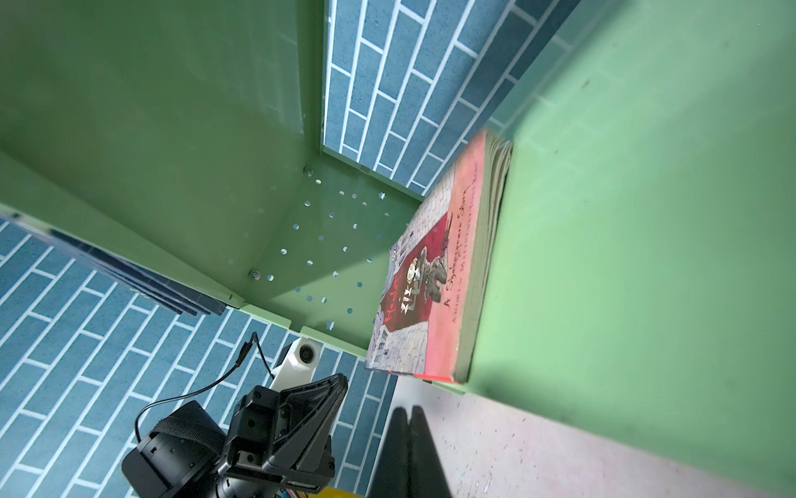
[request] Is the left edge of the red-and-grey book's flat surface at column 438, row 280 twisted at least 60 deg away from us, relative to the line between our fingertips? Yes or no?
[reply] yes
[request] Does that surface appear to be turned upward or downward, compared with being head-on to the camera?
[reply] up
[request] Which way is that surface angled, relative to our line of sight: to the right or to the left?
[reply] left
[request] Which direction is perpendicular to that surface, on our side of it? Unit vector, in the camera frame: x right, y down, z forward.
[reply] x=-0.93, y=-0.32, z=-0.18
